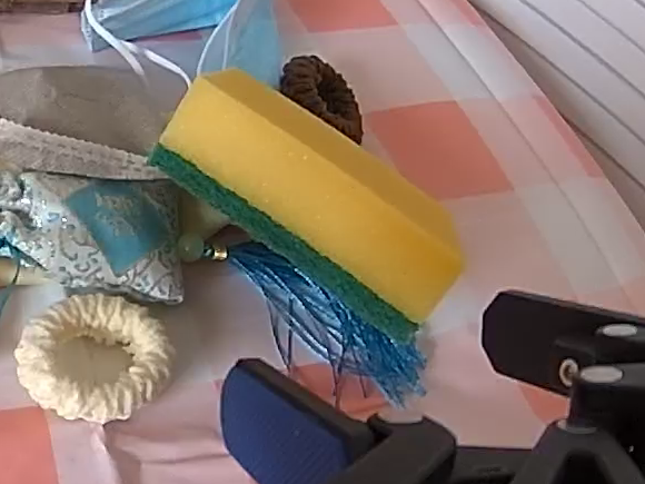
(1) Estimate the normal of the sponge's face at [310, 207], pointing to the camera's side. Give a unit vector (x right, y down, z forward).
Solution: [-0.06, 0.24, -0.97]
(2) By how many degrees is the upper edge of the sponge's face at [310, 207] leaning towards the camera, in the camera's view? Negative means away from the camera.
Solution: 12
